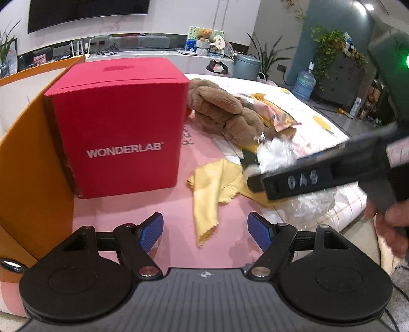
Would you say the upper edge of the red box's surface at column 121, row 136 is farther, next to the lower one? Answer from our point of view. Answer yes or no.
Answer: no
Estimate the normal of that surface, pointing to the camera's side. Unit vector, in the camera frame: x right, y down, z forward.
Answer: [0.36, 0.71, -0.61]
